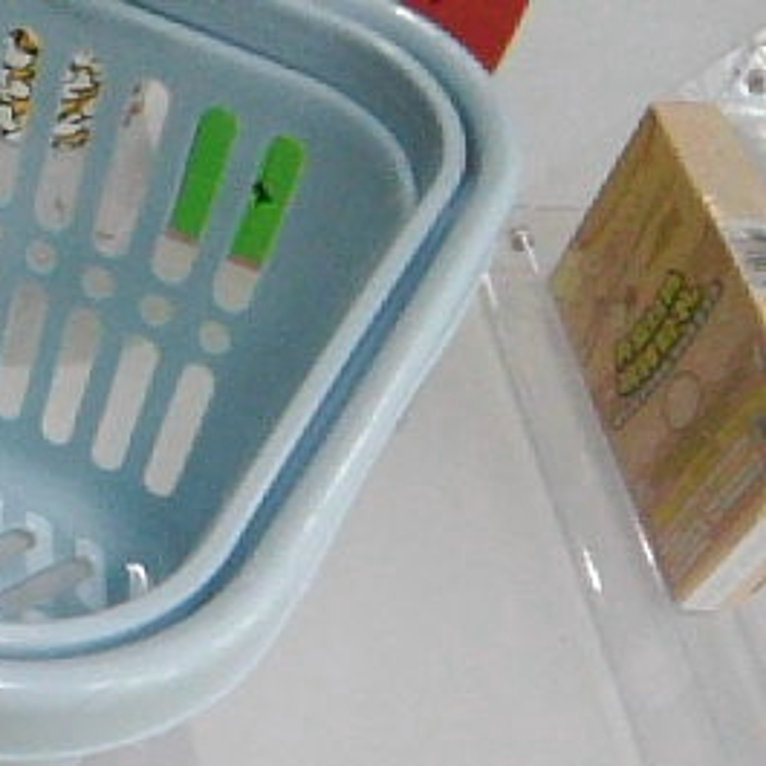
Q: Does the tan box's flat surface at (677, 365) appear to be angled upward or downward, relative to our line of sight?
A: up
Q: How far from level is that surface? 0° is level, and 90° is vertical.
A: 90 degrees
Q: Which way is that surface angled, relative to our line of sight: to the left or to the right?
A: left
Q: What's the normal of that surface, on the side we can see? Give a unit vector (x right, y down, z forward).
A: (-0.92, -0.07, -0.38)
